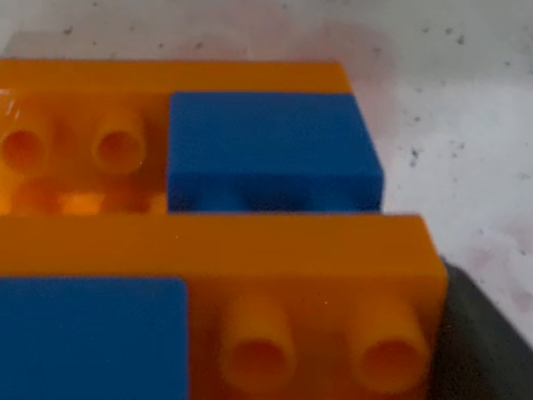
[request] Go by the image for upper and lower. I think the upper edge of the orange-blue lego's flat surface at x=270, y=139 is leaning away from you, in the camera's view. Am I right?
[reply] yes
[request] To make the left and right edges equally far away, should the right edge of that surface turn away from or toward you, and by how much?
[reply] turn it toward me by 7°
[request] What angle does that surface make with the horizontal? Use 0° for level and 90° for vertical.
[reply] 86°
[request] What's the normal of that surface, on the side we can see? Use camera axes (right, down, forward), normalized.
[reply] [0.08, -0.72, -0.69]
